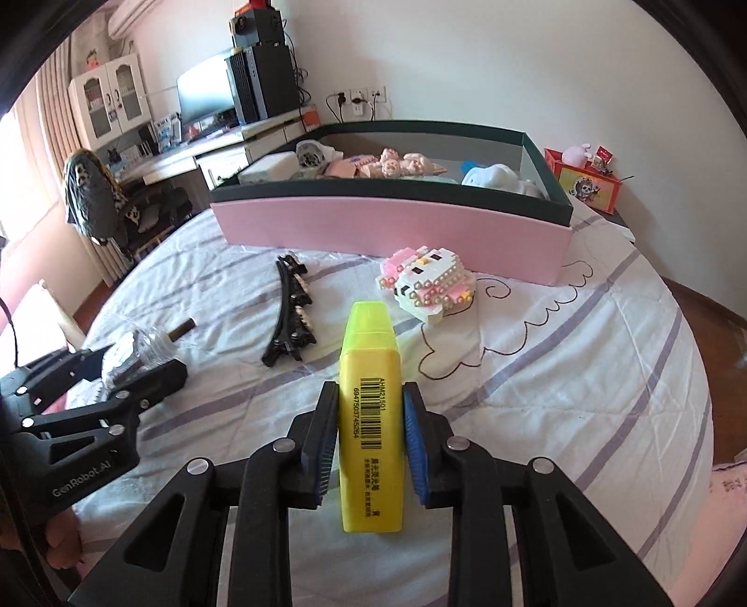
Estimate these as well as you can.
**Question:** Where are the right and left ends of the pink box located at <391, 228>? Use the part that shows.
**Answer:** <569, 257> and <210, 224>

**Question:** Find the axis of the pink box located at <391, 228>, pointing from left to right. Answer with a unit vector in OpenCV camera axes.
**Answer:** (0.94, 0.16, -0.30)

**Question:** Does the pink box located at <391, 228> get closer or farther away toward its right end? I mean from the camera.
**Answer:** closer

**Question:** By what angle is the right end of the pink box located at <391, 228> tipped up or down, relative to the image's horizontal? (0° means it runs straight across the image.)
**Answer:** down by 5 deg

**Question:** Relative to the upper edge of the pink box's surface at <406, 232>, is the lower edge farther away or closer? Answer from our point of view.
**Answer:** farther away

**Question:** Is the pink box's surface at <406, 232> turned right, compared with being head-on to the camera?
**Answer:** no

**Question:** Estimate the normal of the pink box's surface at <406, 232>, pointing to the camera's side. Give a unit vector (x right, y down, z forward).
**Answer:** (-0.33, 0.68, -0.66)

